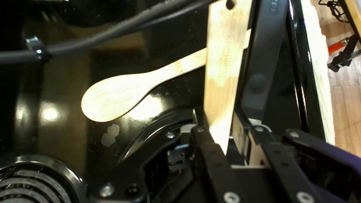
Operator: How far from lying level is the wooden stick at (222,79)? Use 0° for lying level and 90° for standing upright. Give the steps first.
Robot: Ends: lower (215,152); upper (229,0)
Axis, upper to lower (right, down, forward): x=0.01, y=0.89, z=0.45
Up: x=-0.03, y=-0.19, z=-0.98
Result: 38°
